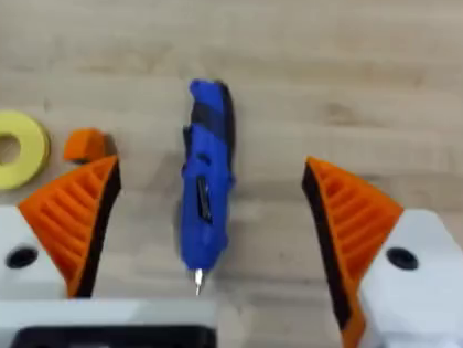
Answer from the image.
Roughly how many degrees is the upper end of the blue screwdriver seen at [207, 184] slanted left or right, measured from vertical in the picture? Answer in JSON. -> {"direction": "right", "degrees": 5}
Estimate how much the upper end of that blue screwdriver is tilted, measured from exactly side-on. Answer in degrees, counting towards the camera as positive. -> -7
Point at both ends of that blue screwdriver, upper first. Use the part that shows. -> [216, 81] and [197, 294]
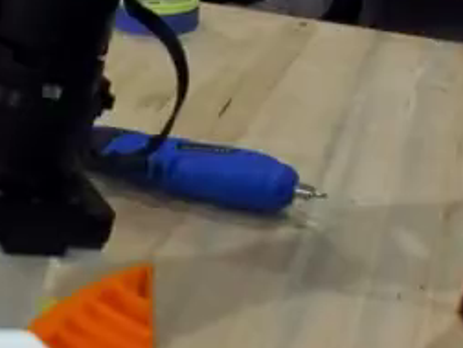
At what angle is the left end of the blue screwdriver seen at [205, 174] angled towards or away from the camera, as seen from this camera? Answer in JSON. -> {"direction": "away", "degrees": 15}
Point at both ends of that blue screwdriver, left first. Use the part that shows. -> [90, 151] and [323, 198]
